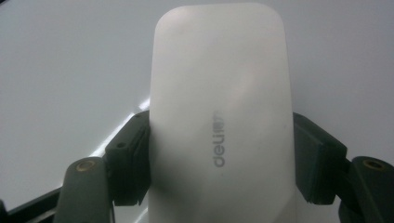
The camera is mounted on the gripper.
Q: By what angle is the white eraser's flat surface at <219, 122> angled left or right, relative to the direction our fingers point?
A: 3 deg left
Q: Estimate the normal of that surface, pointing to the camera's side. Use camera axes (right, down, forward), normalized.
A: x=-0.05, y=-0.16, z=-0.99
